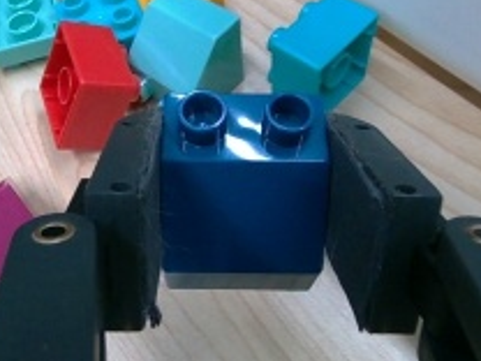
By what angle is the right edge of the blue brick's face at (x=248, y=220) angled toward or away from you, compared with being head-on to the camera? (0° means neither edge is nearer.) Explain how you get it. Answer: Normal (right, down, forward): x=0.03, y=0.35, z=-0.94
Result: 3 deg away from me
